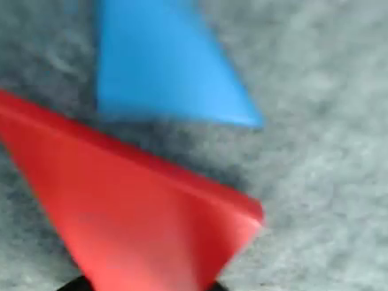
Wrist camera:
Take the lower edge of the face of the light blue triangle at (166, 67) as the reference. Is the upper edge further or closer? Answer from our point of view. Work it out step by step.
Normal (right, down, forward): (0.06, 0.42, -0.91)
Result: closer
